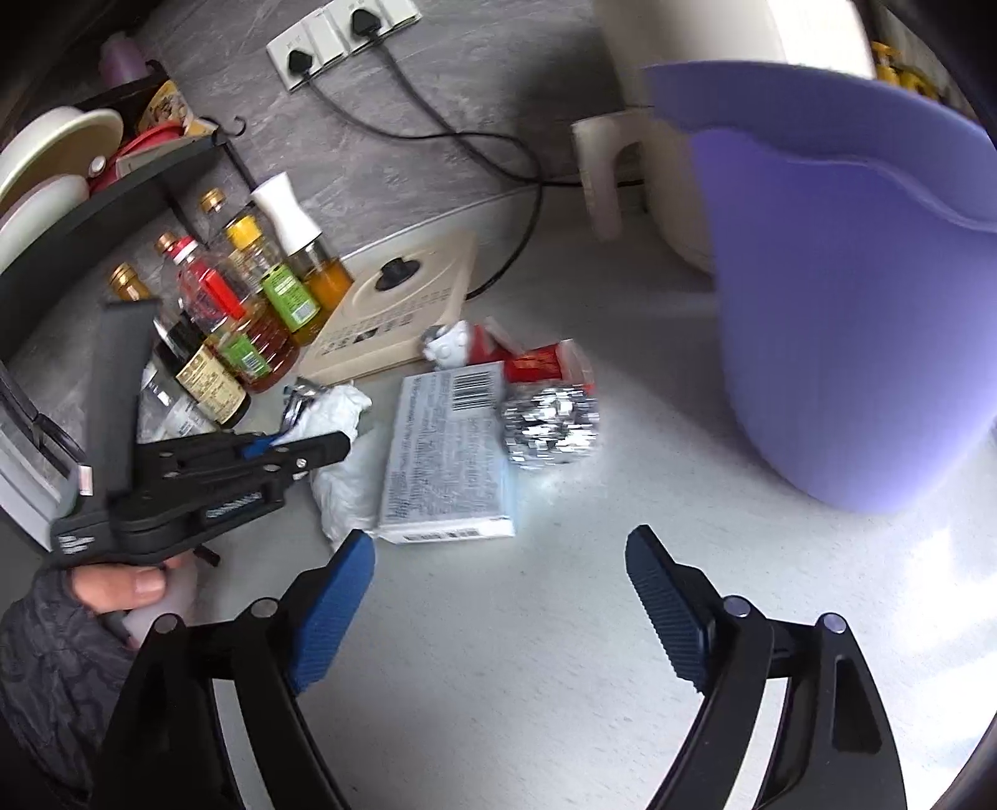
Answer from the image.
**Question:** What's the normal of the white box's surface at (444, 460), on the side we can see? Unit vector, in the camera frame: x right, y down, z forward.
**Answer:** [-0.13, -0.68, -0.73]

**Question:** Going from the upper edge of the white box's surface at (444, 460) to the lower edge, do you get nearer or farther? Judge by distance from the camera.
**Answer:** Nearer.

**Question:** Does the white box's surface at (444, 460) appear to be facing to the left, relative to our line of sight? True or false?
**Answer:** True.

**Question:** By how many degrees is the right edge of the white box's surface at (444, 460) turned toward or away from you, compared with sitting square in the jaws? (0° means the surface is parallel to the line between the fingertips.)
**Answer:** 7 degrees toward.

